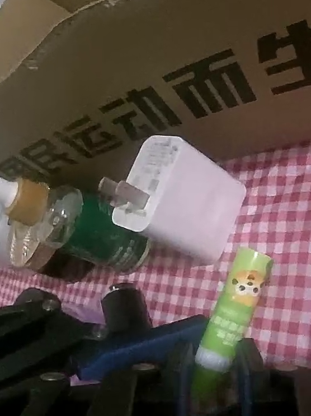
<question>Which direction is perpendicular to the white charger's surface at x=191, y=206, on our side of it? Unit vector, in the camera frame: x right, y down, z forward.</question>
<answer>(0.59, 0.15, -0.79)</answer>
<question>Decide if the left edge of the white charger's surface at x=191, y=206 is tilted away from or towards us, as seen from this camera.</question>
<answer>towards</answer>
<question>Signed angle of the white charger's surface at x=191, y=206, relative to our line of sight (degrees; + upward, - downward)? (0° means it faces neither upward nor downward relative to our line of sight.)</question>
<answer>-12</answer>
